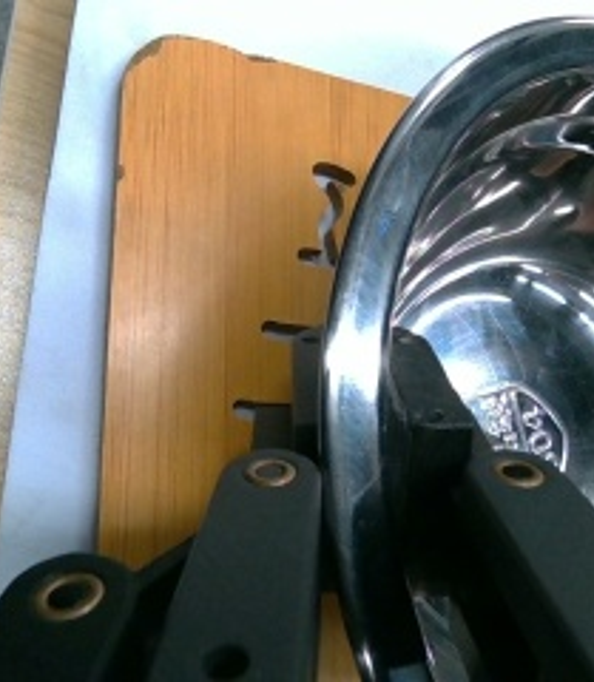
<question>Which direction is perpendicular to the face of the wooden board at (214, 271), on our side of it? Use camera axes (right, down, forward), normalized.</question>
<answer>(0.38, -0.20, -0.90)</answer>
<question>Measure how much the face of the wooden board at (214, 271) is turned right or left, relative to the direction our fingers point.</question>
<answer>right by 26 deg</answer>
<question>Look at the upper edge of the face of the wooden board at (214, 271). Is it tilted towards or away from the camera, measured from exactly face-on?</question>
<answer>away</answer>
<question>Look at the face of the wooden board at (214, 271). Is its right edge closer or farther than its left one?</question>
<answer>farther</answer>
